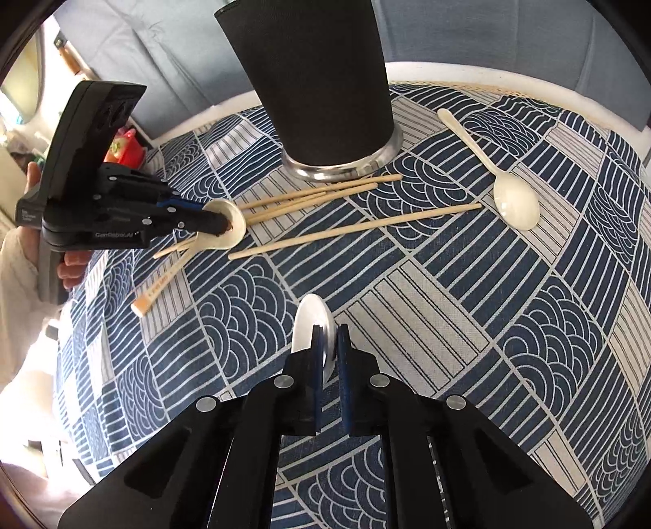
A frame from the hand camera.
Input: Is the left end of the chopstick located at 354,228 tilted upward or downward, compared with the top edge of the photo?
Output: Down
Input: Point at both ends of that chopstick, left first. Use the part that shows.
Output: 228,258 and 481,205
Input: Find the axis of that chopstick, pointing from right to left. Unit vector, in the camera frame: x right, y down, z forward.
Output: x=-0.96, y=0.19, z=0.20
